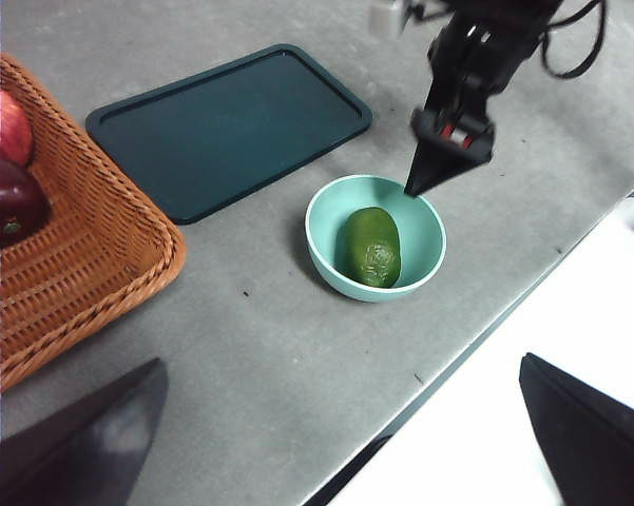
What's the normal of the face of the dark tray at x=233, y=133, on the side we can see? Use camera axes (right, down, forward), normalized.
(0.14, -0.55, -0.82)
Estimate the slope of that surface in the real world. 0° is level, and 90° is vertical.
0 deg
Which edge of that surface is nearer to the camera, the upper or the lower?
the lower edge
